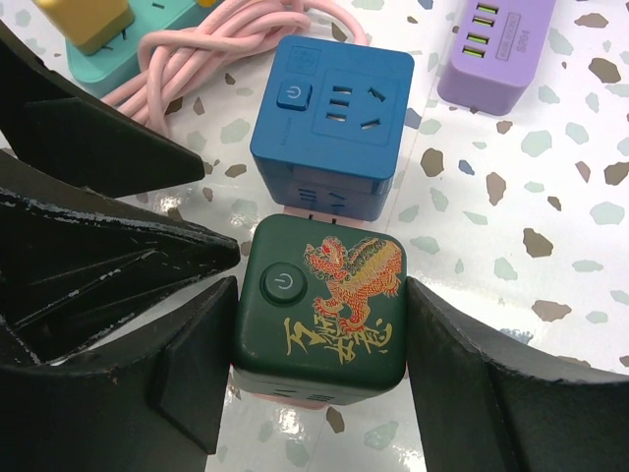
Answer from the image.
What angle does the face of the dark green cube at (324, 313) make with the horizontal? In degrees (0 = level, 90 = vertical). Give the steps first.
Normal (right, down, forward): [0.16, -0.43, -0.89]
Up: [-0.08, -0.24, -0.97]
Result: 18°
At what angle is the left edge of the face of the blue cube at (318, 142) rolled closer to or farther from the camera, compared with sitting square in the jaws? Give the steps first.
Normal (right, down, forward): [-0.07, -0.24, -0.97]
Line between the fingertips: [1.00, 0.00, -0.02]
Result: 3° farther
